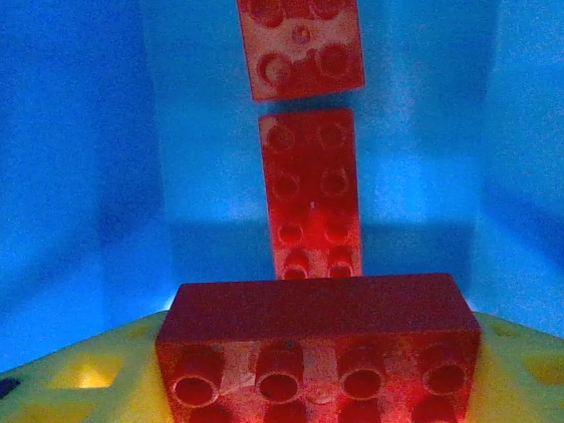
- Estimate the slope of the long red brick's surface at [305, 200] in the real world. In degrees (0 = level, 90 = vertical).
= 0°
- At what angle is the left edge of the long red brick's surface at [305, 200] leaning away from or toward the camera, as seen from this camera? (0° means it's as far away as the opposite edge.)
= away by 3°
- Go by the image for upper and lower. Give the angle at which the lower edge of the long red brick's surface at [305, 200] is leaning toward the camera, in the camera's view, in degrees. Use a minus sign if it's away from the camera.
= -16
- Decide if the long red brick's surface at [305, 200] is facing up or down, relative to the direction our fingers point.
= up
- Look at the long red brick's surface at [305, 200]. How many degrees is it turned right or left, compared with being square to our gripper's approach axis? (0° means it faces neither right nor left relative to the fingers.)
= left by 1°
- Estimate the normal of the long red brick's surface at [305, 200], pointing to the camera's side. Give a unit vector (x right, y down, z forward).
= x=-0.11, y=0.30, z=-0.95
